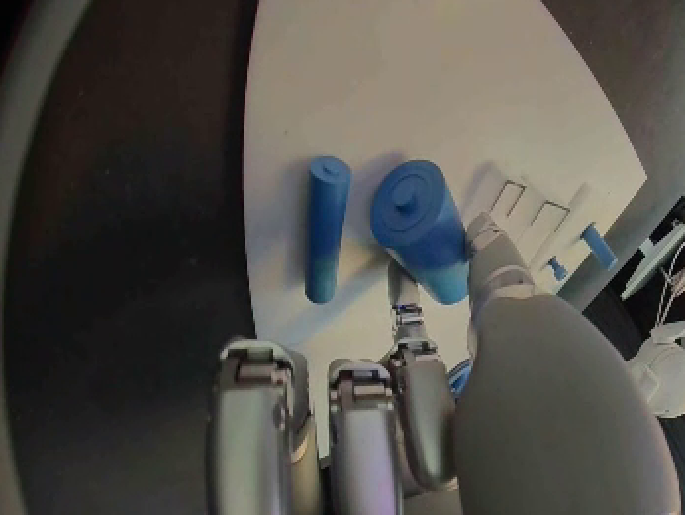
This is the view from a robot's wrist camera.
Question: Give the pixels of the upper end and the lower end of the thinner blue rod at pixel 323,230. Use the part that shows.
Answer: 332,157 and 319,304

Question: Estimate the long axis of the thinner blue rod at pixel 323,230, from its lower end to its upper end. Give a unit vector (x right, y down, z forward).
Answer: [0.11, -0.75, -0.66]

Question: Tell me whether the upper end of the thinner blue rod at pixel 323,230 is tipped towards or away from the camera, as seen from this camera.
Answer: Towards the camera

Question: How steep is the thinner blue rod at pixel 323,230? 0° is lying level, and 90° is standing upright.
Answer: 1°

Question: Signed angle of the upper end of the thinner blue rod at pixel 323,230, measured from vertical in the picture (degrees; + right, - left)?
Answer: 5

